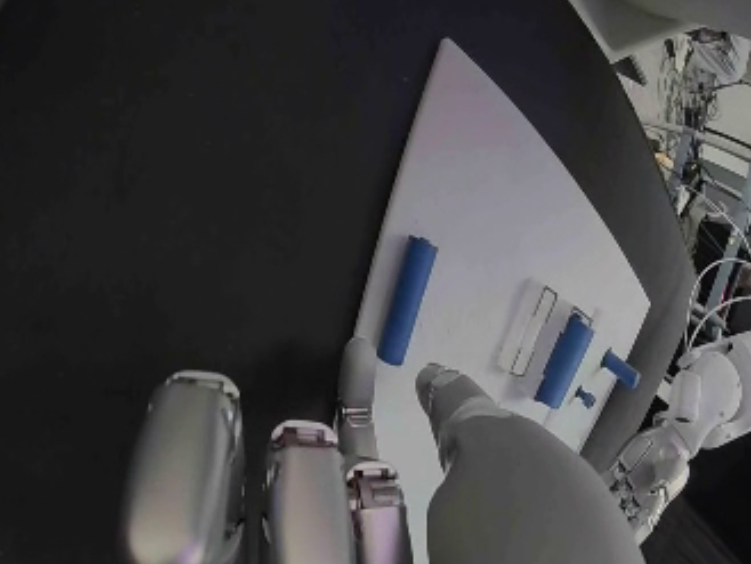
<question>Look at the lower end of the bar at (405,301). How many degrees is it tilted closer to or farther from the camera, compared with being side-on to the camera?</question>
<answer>Farther by 9°.</answer>
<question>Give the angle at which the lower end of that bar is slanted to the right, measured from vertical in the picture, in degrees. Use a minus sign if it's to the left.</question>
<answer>-16</answer>
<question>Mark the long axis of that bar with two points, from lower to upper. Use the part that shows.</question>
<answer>(387,364) and (424,238)</answer>
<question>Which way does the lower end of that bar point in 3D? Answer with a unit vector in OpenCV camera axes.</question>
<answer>x=-0.31, y=0.94, z=0.13</answer>
